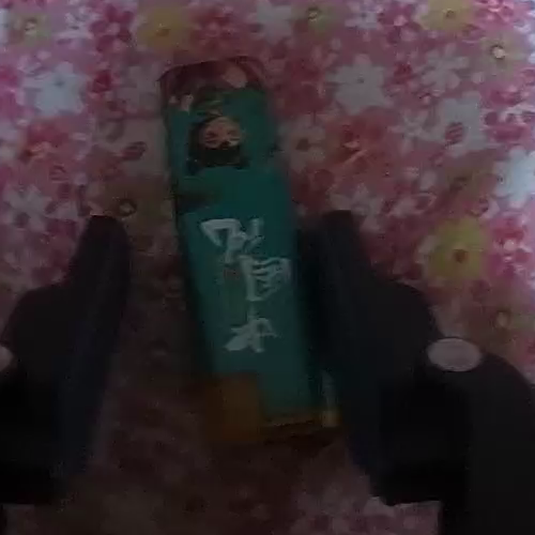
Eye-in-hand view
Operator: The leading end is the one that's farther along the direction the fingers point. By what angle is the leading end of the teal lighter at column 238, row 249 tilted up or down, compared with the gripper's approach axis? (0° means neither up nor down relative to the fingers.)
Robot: 40 degrees up.
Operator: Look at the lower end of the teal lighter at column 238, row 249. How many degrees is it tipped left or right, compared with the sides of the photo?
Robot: 8 degrees right.
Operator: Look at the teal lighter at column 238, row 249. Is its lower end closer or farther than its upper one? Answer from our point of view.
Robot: Closer.
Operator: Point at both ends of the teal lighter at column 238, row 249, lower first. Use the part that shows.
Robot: column 264, row 435 and column 213, row 61
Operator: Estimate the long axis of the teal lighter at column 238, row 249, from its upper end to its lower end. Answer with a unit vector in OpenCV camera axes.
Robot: (0.14, 0.94, -0.30)
